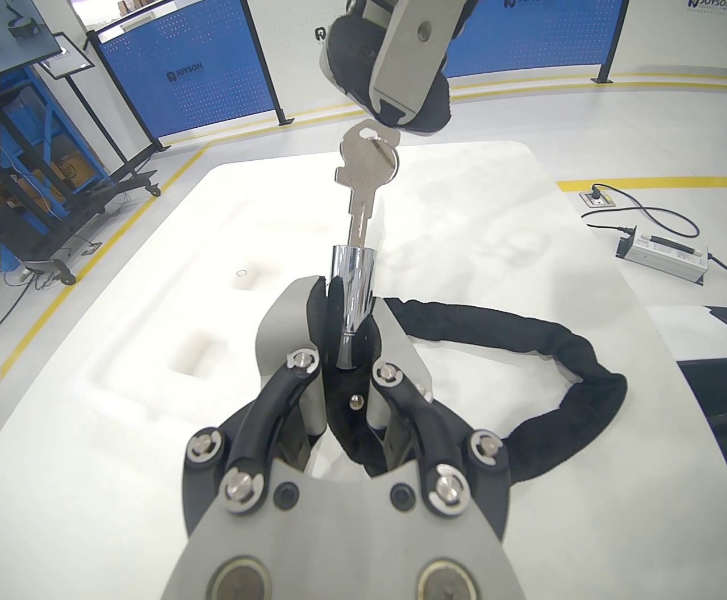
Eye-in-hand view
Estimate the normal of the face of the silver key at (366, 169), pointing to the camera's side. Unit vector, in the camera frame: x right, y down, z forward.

x=0.23, y=0.16, z=-0.96

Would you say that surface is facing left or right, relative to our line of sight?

right

